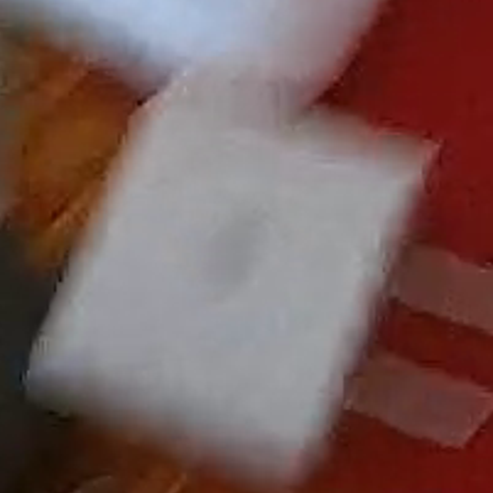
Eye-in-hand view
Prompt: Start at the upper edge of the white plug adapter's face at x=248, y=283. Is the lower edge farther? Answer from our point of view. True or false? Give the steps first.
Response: Normal (right, down, forward): (-0.13, -0.27, -0.95)
Result: False.

